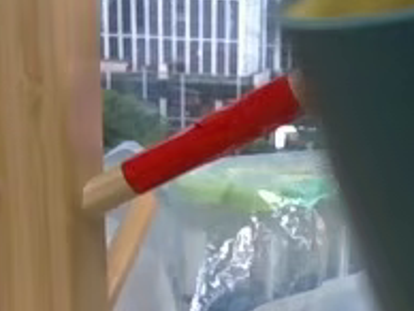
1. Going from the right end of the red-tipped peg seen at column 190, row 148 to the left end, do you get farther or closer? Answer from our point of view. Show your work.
Ends: left column 82, row 204; right column 297, row 93
Axis, right to left (right, down, forward): (-0.80, 0.41, 0.43)
Result: farther
